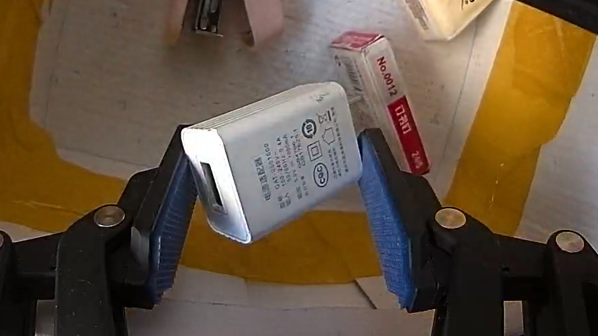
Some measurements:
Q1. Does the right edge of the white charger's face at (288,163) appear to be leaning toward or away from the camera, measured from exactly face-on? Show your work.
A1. Normal (right, down, forward): (0.62, 0.06, -0.79)
Result: Away.

